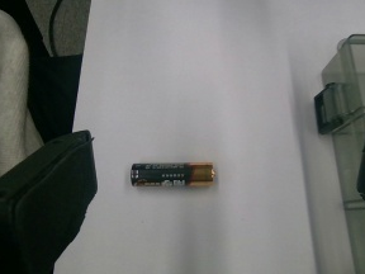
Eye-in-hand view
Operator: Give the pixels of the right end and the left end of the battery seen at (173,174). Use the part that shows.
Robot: (214,173) and (130,175)
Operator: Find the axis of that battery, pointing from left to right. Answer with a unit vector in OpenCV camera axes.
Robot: (1.00, -0.01, -0.04)
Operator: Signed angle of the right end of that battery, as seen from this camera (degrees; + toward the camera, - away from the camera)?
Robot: 4
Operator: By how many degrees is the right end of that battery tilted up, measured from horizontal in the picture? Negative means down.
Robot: 1
